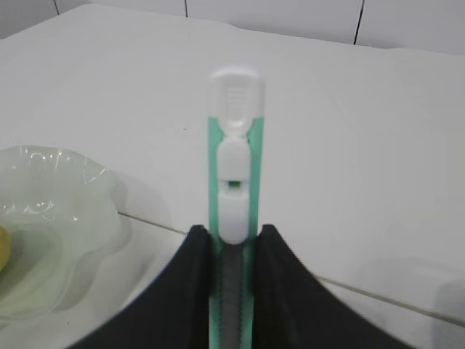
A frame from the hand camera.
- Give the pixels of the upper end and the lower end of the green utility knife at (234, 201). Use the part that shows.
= (235, 67) and (232, 348)
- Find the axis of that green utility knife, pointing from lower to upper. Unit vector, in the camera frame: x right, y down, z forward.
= [0.01, -0.95, -0.32]
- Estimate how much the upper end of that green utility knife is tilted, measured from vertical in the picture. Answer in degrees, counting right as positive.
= 1
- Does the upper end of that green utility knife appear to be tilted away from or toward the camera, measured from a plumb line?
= away from the camera
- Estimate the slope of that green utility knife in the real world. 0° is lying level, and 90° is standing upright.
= 67 degrees
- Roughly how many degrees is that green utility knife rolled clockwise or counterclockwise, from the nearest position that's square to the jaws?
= 0 degrees
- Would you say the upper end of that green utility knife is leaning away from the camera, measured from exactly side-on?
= no
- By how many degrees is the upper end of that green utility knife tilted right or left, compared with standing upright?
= right by 1 degree
